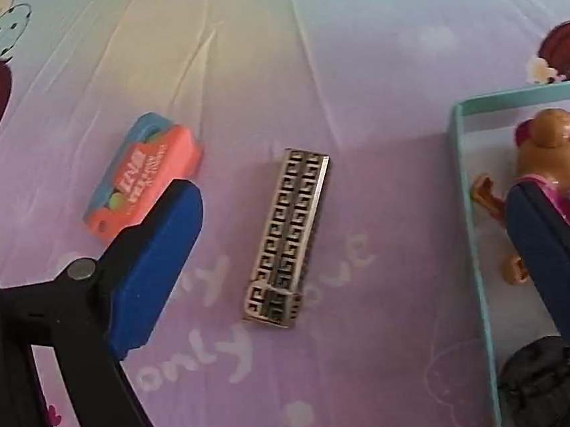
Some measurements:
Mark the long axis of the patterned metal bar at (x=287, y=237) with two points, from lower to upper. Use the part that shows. (x=269, y=325) and (x=306, y=149)
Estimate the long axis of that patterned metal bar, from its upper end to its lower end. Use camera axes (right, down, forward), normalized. [-0.21, 0.95, -0.22]
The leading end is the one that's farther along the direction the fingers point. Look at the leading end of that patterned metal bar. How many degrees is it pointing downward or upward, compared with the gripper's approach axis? 41 degrees up.
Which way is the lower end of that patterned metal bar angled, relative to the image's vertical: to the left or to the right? Left.
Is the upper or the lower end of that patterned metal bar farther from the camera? Upper.
